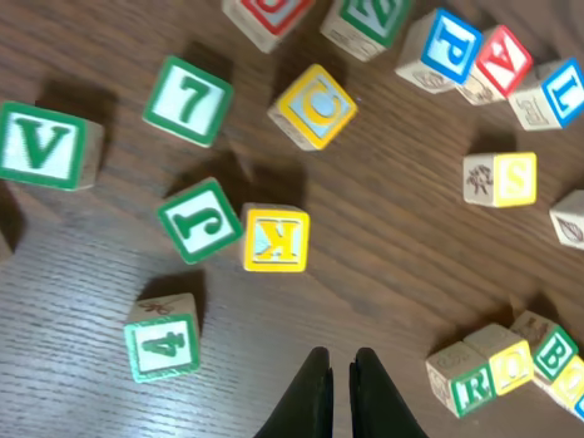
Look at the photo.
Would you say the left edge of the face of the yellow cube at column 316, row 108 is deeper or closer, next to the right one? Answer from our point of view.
Closer.
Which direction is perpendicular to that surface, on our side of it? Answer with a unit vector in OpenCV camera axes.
x=0.20, y=0.12, z=-0.97
